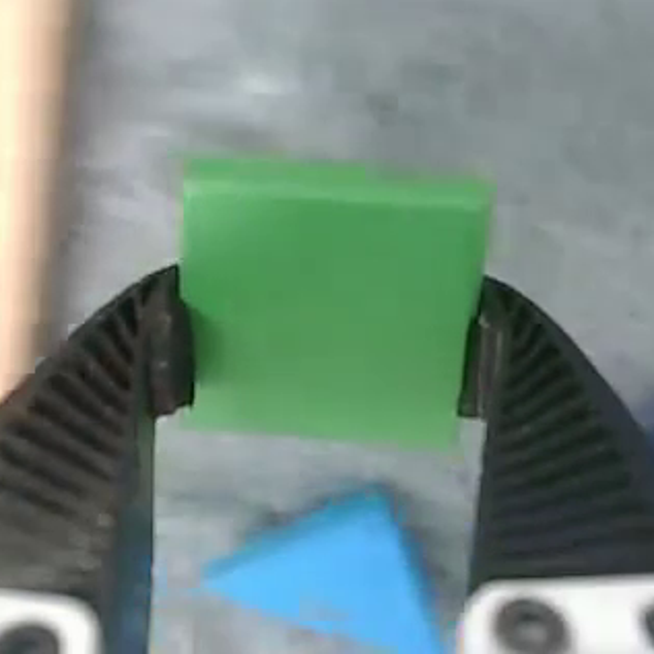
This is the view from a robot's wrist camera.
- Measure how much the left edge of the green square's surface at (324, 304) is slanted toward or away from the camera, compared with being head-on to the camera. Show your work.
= Normal (right, down, forward): [-0.09, 0.47, -0.88]
Result: away from the camera by 6°
